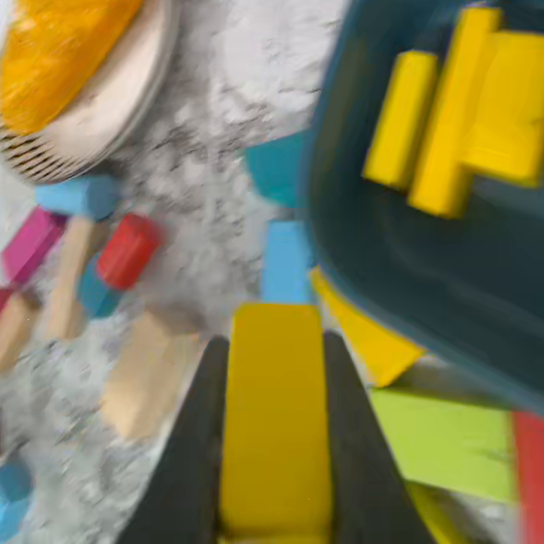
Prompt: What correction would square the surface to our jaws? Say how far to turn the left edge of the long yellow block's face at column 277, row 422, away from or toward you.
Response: turn it 3° away from me

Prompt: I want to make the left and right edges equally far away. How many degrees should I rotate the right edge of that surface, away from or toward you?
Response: turn it 3° toward me

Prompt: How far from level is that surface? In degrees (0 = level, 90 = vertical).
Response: 47°

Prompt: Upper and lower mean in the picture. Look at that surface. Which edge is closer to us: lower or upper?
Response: lower

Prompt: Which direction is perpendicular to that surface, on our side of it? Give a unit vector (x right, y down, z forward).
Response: [0.05, -0.57, -0.82]

